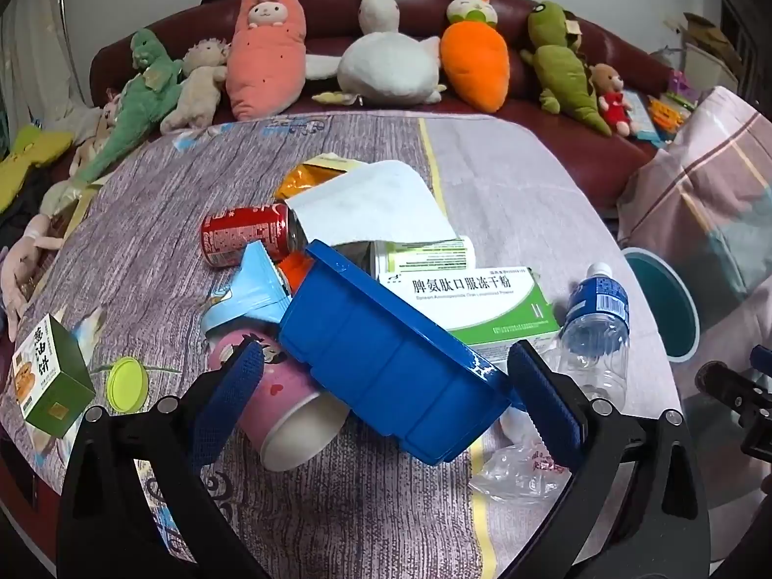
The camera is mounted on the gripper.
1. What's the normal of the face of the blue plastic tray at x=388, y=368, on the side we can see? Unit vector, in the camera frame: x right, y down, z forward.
x=-0.30, y=-0.04, z=-0.95
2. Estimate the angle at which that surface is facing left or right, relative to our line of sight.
18° left.
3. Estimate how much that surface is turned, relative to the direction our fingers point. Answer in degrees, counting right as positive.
-20
